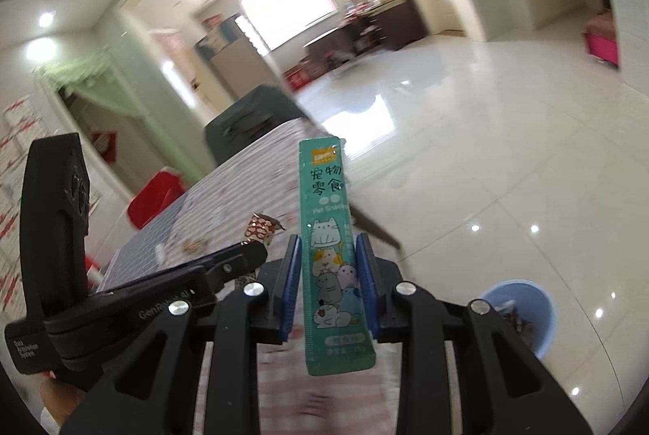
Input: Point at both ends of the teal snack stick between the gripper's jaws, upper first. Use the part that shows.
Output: x=319, y=137 and x=338, y=374
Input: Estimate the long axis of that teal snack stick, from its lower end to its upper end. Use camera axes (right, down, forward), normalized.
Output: x=-0.06, y=-0.84, z=0.54
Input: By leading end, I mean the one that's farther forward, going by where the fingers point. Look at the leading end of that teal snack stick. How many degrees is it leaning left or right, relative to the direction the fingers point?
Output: Left by 5 deg.
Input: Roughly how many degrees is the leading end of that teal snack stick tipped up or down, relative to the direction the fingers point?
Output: Up by 34 deg.
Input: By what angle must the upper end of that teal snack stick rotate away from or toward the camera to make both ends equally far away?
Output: Turn it toward the camera by 30 deg.
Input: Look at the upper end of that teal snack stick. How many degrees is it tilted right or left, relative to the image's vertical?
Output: Left by 4 deg.
